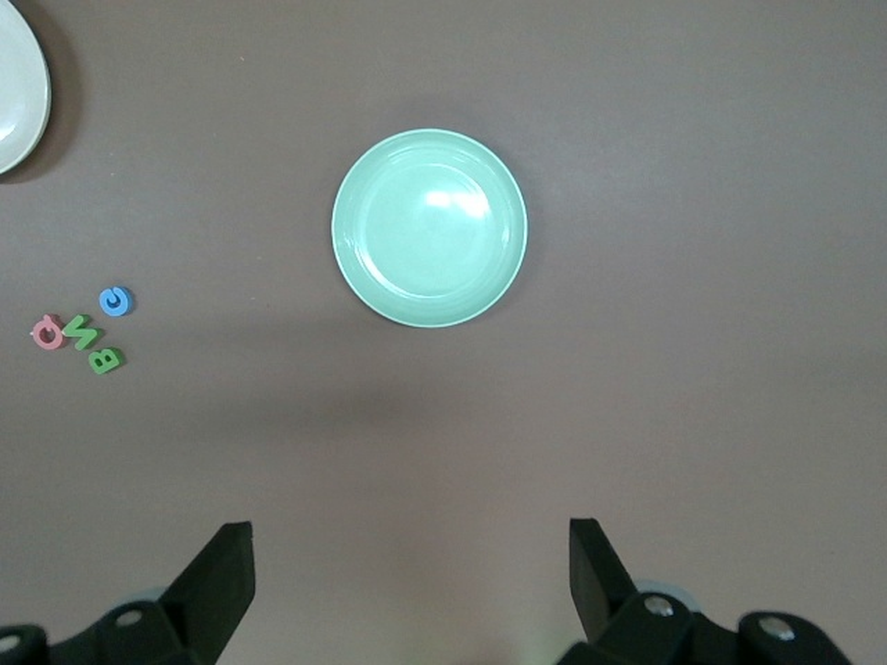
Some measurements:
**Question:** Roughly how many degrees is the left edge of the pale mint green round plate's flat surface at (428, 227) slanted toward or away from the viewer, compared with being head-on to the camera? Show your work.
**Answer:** Normal (right, down, forward): (-0.04, 0.17, -0.98)
Result: 4° away

